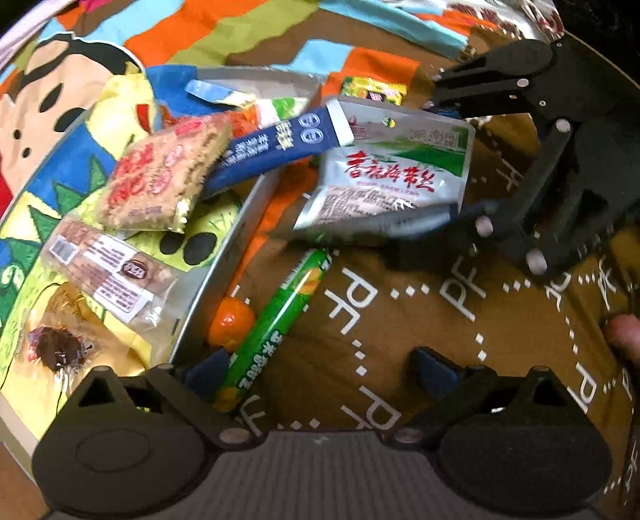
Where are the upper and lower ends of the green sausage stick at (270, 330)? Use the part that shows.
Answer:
(324, 249) and (218, 411)
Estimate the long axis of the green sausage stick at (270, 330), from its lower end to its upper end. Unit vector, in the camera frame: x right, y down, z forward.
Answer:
x=0.51, y=-0.77, z=0.39
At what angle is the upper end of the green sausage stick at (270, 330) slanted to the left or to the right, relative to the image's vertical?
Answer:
right by 33°
